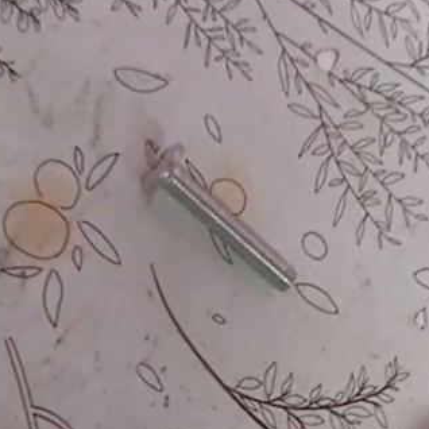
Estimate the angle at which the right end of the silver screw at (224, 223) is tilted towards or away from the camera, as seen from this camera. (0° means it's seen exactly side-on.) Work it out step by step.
Ends: right (293, 287); left (154, 158)
Axis, left to right (right, down, forward): [0.76, 0.65, 0.10]
Result: Away from the camera by 6 deg
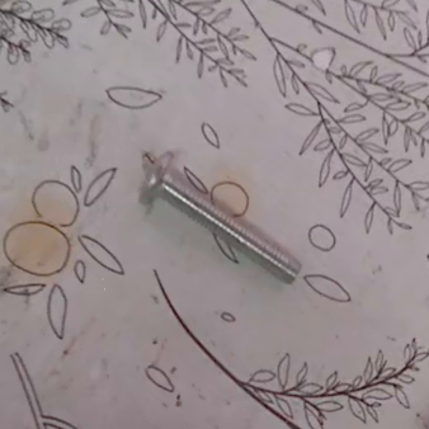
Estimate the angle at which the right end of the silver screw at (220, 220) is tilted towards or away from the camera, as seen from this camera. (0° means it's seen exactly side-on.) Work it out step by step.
Ends: right (298, 274); left (138, 163)
Axis, left to right (right, down, forward): [0.84, 0.54, -0.01]
Result: 0 deg
